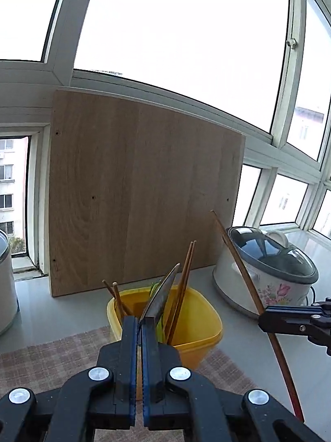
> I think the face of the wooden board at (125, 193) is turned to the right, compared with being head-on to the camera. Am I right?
Yes
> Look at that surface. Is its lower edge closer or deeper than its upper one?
Deeper
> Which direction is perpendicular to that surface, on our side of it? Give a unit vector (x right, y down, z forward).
[0.61, 0.26, -0.75]
